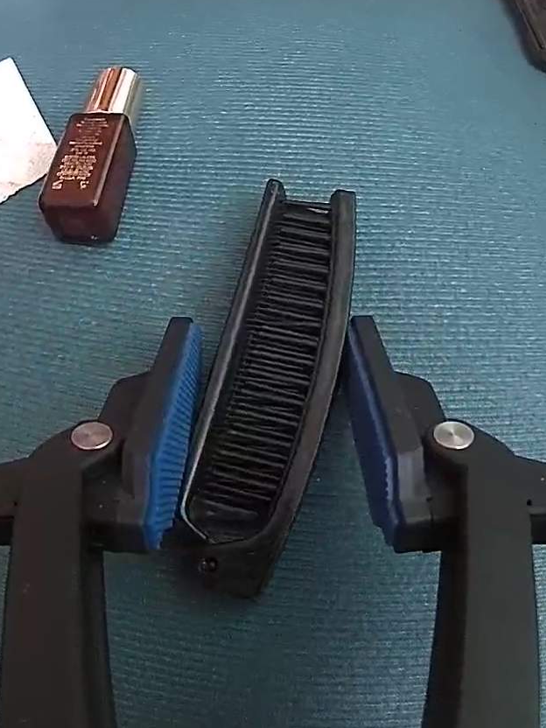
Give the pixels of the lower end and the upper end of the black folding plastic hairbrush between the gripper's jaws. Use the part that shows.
(215, 590) and (320, 184)
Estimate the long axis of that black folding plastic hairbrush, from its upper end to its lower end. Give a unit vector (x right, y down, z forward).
(-0.23, 0.91, -0.35)
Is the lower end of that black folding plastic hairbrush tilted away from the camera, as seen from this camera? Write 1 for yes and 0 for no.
0
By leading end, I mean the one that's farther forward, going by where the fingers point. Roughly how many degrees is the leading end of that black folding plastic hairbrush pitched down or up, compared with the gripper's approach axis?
36° up.
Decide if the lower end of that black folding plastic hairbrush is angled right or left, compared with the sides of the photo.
Left.
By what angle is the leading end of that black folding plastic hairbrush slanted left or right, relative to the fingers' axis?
17° right.
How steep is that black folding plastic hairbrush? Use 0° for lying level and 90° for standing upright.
3°.
